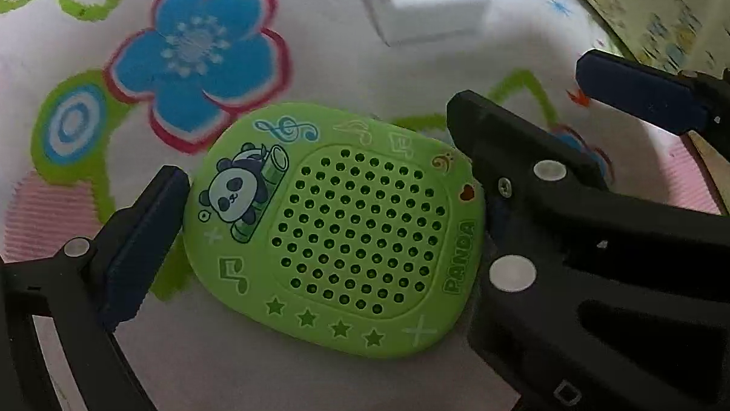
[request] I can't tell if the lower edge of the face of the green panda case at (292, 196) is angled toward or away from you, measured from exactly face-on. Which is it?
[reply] toward me
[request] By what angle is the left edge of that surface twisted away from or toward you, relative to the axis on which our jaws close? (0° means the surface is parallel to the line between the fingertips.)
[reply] away from me by 2°
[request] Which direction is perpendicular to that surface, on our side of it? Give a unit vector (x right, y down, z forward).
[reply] [0.06, -0.23, -0.97]
